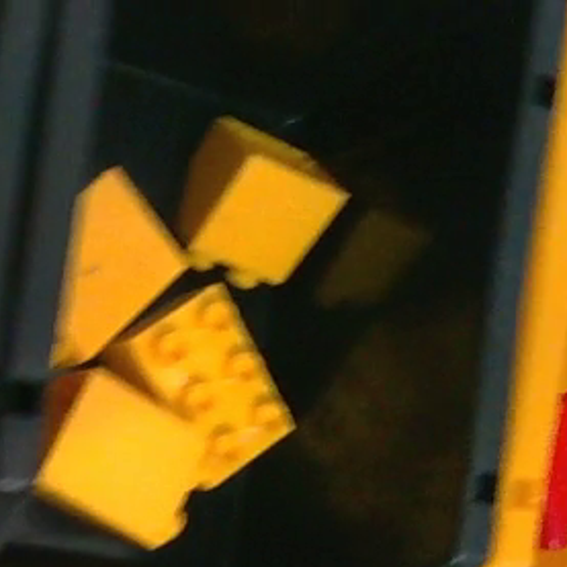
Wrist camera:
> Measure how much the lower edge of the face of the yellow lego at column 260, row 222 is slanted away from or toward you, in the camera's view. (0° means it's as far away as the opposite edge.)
Away by 20 degrees.
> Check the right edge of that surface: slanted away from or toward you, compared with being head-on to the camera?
Away.
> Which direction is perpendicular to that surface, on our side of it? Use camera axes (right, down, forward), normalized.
x=0.30, y=0.39, z=-0.87
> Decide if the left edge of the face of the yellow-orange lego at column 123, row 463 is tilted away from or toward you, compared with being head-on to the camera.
Toward.
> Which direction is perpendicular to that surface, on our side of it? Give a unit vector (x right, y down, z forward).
x=0.63, y=-0.19, z=-0.75
